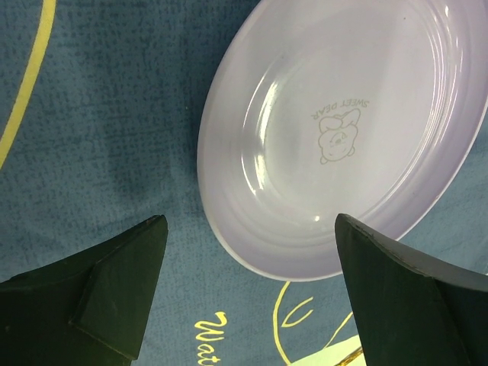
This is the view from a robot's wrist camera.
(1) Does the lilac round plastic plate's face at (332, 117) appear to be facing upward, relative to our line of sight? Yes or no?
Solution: No
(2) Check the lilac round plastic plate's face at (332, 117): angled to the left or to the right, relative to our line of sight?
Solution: To the right
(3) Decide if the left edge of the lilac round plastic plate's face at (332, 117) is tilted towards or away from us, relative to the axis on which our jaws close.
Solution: Towards us
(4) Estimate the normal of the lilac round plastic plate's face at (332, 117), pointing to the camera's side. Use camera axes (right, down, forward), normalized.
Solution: x=0.37, y=0.46, z=-0.81
